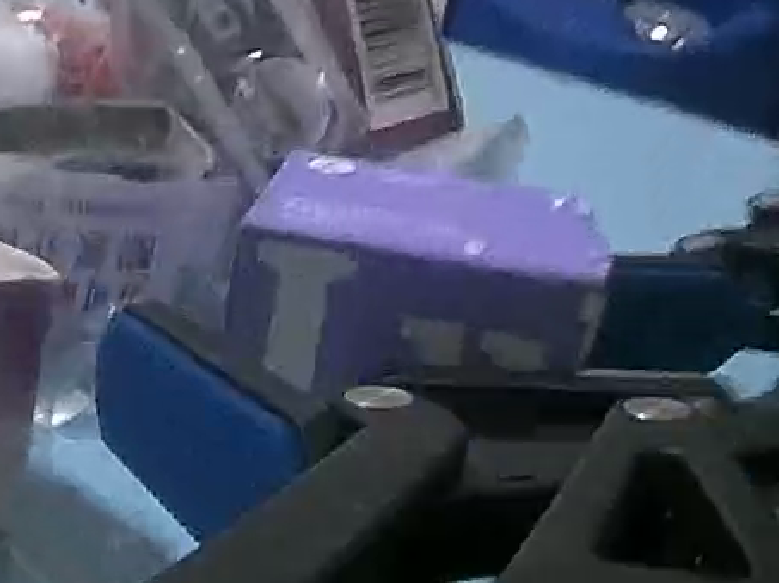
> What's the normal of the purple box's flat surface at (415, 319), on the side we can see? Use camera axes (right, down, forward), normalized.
x=-0.12, y=0.34, z=-0.93
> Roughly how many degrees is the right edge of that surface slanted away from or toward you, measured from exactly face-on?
Toward me by 6 deg.
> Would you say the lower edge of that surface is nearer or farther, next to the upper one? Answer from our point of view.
Farther.
